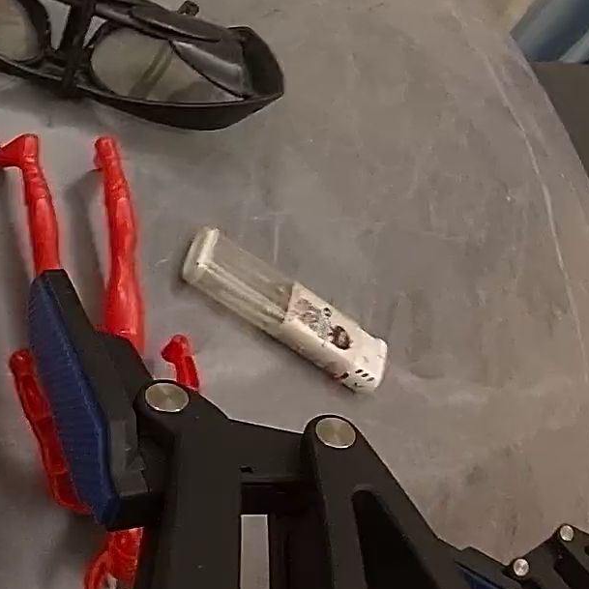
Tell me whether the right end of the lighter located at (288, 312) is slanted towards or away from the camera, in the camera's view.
away from the camera
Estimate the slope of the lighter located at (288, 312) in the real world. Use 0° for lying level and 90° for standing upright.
4°
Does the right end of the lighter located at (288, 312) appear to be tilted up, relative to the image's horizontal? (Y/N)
N
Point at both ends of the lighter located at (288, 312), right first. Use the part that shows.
(384, 378) and (188, 246)
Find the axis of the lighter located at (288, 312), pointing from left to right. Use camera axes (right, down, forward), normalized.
[0.78, 0.51, 0.36]
